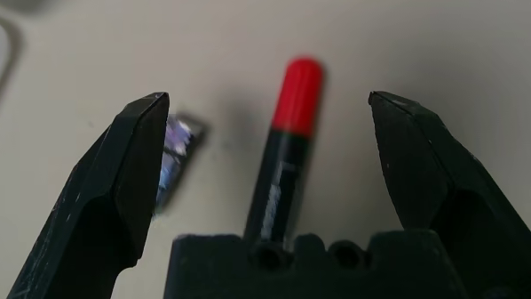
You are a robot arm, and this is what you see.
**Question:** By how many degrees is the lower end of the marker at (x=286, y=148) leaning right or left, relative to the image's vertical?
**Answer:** 14 degrees left

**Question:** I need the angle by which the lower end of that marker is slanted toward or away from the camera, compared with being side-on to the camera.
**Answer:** 4 degrees toward

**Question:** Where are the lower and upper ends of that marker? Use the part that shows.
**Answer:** (x=263, y=245) and (x=308, y=58)

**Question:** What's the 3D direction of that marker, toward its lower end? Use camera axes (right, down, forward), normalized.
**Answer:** (-0.25, 0.97, -0.05)

